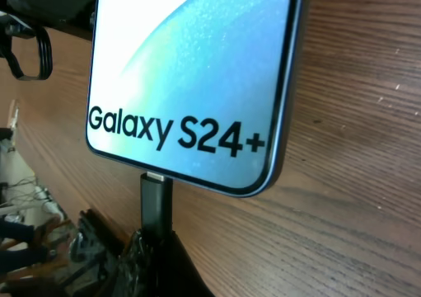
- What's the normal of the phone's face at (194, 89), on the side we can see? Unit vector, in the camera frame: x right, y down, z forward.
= x=-0.48, y=0.02, z=-0.88
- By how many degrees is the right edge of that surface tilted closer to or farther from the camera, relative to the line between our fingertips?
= closer to the camera by 38°
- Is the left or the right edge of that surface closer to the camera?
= the right edge
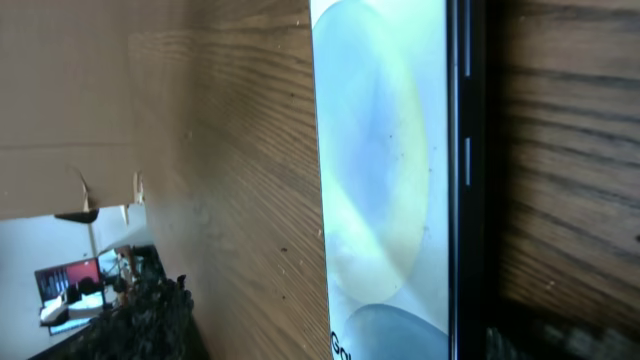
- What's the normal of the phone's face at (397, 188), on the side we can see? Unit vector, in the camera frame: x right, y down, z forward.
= x=-0.83, y=0.13, z=-0.54
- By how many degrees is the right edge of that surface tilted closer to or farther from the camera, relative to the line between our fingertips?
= closer to the camera by 56°
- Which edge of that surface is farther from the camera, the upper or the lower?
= the lower edge
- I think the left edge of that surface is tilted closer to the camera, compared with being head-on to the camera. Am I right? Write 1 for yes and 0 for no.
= 0
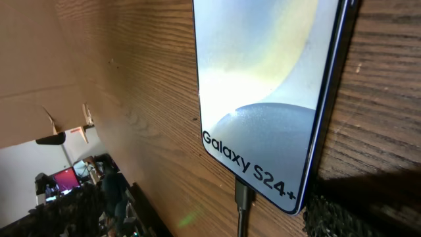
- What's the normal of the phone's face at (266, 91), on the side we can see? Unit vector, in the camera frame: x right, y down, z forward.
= x=-0.78, y=0.31, z=-0.55
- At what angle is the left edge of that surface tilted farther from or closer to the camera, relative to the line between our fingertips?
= farther from the camera by 51°
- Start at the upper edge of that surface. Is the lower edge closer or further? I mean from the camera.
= further
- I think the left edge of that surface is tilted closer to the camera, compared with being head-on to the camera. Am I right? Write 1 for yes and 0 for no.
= 0
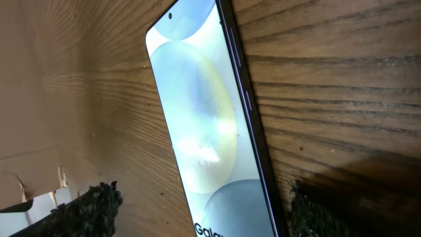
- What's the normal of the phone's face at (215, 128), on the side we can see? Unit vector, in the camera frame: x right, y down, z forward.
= x=-0.69, y=0.22, z=-0.69
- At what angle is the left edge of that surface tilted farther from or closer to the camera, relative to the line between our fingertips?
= farther from the camera by 44°
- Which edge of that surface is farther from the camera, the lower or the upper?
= the lower edge
